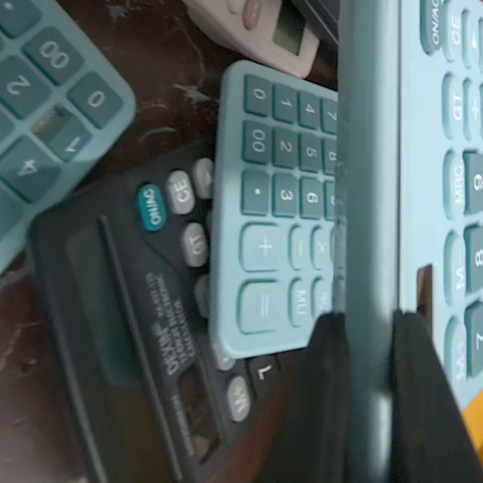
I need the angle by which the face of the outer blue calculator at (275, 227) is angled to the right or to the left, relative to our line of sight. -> 39 degrees right
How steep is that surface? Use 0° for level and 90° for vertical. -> 6 degrees
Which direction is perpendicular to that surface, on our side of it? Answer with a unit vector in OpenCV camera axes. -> (0.58, -0.03, -0.82)
